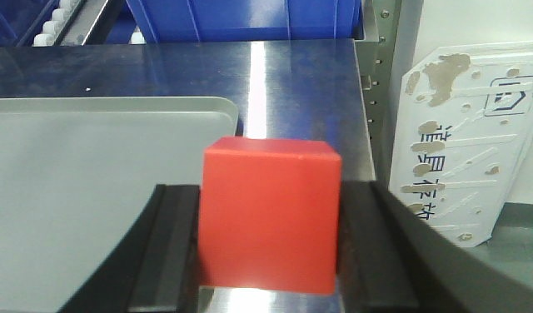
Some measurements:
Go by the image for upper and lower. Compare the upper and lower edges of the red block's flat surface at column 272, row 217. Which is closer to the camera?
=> upper
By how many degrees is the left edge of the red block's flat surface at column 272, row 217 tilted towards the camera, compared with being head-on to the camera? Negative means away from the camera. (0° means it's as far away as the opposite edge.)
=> 1
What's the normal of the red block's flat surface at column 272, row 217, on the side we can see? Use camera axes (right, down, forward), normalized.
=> (0.01, 0.33, -0.94)
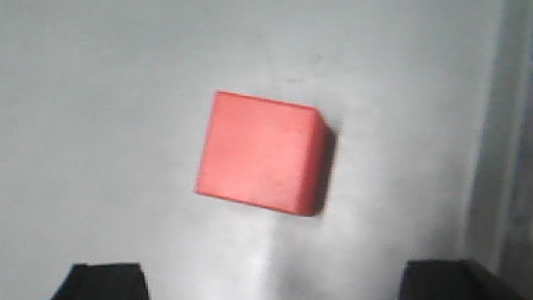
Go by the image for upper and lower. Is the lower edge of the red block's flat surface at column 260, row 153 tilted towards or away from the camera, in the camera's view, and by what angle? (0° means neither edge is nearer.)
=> 8 degrees towards
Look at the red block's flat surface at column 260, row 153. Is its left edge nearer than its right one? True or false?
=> false
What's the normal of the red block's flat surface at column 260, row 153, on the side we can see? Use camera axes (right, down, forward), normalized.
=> (-0.20, -0.14, -0.97)
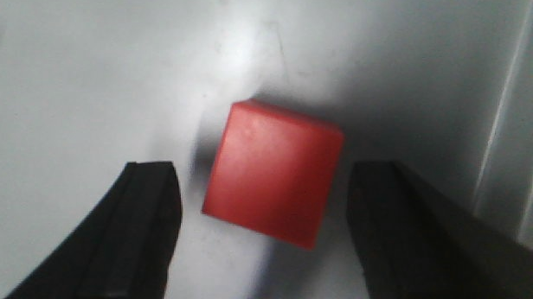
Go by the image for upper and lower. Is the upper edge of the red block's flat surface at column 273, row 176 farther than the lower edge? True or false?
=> false
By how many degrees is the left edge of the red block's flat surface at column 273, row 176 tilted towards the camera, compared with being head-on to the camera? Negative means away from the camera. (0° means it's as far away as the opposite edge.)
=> -7
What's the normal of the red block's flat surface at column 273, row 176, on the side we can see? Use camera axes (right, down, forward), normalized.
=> (-0.13, 0.11, -0.98)
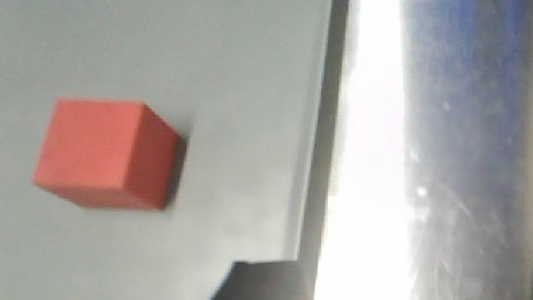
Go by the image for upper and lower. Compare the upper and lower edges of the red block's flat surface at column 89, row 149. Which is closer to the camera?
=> lower
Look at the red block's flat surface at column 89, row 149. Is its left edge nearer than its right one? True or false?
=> false
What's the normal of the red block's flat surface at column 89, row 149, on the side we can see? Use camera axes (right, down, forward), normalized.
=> (-0.26, -0.35, -0.90)
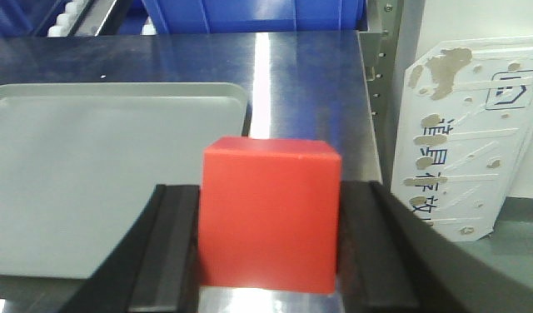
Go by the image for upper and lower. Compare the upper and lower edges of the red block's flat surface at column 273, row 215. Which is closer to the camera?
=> upper
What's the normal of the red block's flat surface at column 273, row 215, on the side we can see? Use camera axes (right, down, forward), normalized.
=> (0.00, 0.23, -0.97)
